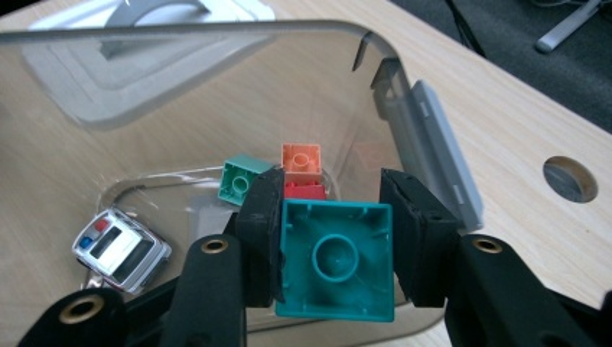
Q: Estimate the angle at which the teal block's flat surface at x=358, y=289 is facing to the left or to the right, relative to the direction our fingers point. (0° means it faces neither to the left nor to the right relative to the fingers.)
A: to the left by 1°
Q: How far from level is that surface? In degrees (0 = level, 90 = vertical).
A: 14°
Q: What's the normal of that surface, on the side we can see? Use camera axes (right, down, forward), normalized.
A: [-0.01, -0.25, -0.97]
